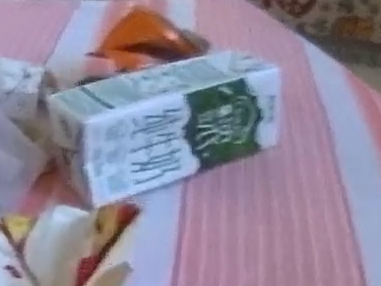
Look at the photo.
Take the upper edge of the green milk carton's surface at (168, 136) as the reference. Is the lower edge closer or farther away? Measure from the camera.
farther away
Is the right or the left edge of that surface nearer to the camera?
left
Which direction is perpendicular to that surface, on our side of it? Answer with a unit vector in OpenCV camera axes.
x=0.56, y=0.38, z=-0.73
